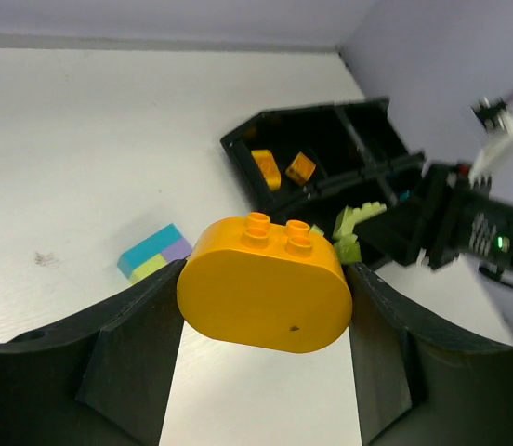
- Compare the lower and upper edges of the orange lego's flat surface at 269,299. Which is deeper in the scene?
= the lower edge
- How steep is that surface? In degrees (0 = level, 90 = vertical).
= 57 degrees
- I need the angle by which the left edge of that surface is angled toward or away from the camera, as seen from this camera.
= 4 degrees away from the camera
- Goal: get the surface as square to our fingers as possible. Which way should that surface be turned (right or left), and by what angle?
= turn it 2 degrees right
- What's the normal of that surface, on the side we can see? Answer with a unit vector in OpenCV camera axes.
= x=-0.09, y=0.36, z=-0.93
